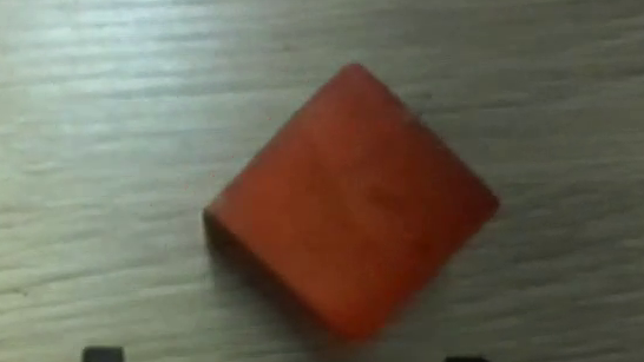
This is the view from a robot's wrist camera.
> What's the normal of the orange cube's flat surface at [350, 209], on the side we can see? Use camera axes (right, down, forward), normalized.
x=0.16, y=-0.09, z=-0.98
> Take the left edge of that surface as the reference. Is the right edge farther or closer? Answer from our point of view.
Farther.
